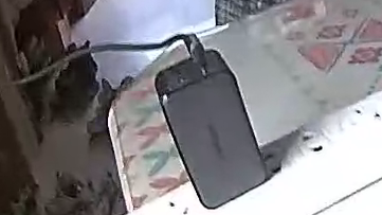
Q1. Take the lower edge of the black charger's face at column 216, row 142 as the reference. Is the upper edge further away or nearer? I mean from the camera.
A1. Nearer

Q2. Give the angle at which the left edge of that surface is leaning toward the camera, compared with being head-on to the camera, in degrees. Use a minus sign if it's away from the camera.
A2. 15

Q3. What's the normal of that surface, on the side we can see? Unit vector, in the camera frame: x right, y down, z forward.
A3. [0.20, 0.32, -0.92]

